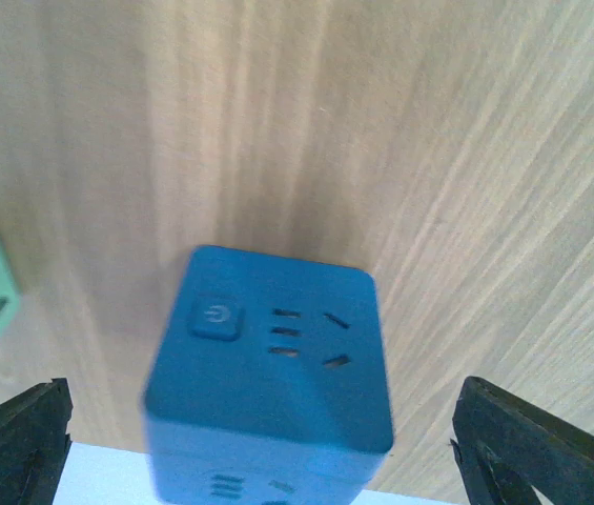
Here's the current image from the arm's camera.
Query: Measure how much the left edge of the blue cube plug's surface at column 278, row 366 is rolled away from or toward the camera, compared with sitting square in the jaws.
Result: Toward the camera by 7°
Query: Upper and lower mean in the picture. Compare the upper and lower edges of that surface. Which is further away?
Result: The upper edge
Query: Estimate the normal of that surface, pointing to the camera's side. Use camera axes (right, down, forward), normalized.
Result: (0.17, -0.76, -0.63)
